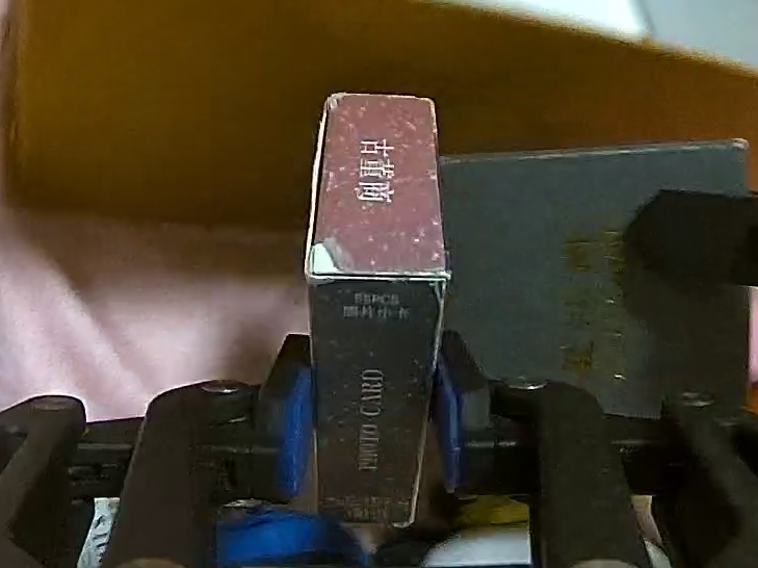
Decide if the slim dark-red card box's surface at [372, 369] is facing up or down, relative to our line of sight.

down

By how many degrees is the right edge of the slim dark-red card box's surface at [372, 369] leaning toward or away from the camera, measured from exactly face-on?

2° toward

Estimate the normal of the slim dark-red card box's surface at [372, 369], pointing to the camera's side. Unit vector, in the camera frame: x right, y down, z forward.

[-0.02, 0.49, -0.87]

